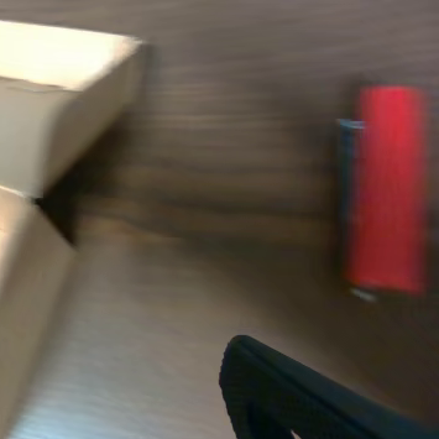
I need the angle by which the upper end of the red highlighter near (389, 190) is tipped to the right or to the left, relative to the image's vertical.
right by 3 deg
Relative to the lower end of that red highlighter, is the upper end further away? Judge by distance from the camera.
yes
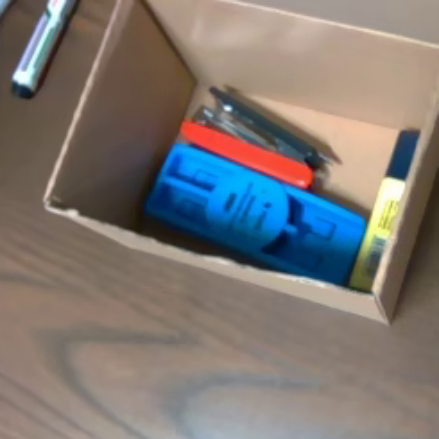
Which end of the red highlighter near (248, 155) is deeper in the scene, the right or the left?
left
